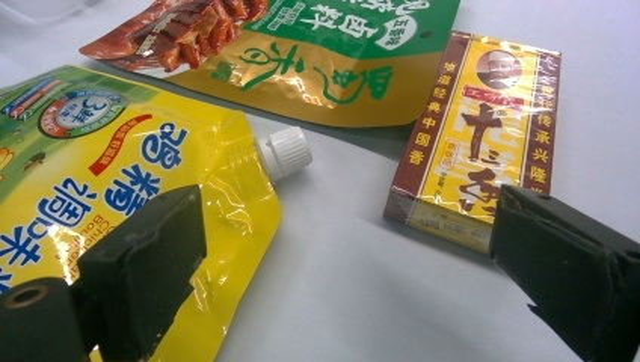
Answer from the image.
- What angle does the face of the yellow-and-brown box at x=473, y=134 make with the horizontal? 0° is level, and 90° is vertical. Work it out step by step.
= Normal (right, down, forward): [-0.04, -0.54, -0.84]
Up: [-0.04, -0.54, -0.84]
Result: 0 degrees.
